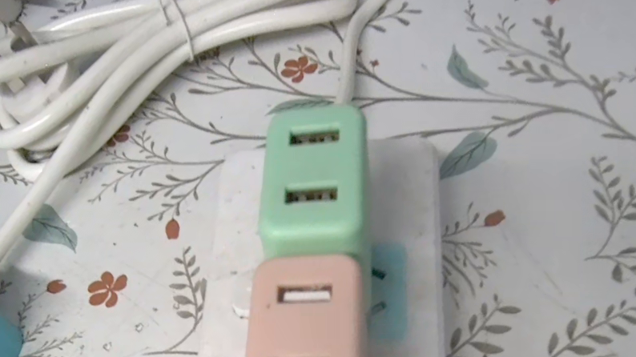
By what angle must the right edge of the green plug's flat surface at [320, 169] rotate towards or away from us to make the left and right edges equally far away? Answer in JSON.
{"turn": "away", "degrees": 8}
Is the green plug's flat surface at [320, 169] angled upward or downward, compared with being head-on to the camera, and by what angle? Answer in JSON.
{"direction": "up", "degrees": 48}
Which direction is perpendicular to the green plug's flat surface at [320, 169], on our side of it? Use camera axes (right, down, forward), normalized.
[-0.10, -0.73, -0.68]
